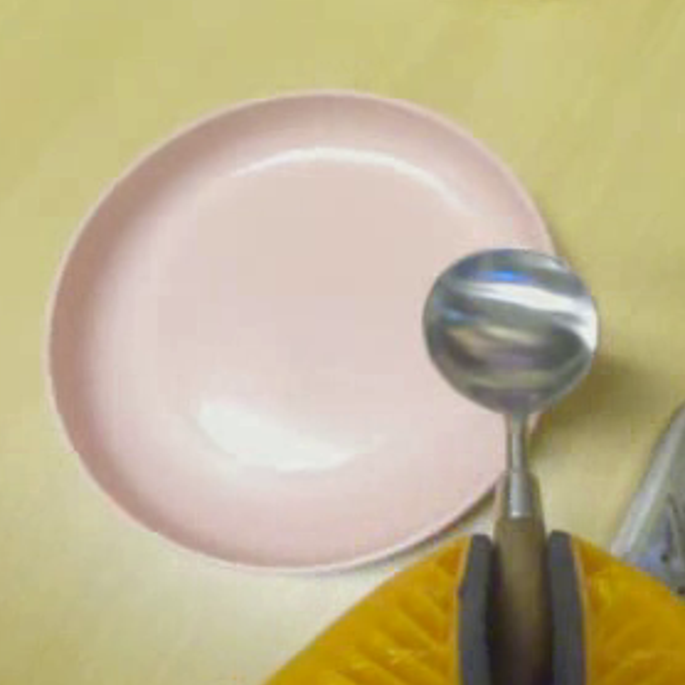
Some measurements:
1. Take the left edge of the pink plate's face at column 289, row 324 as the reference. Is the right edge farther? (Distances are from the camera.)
No
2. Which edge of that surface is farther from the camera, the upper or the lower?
Upper
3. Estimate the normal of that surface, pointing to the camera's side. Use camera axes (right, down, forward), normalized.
[-0.21, -0.21, -0.95]
